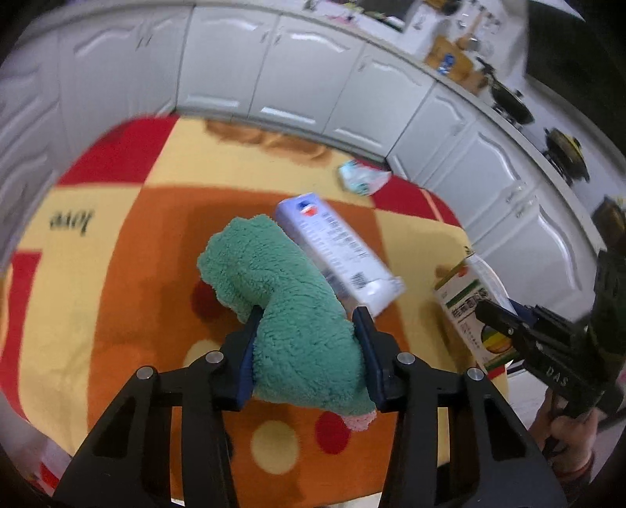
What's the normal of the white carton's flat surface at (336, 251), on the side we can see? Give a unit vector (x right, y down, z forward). [0.35, -0.56, -0.75]
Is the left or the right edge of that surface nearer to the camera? Left.
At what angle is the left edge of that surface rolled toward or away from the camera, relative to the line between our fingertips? Toward by 19 degrees.
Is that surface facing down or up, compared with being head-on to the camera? Up.
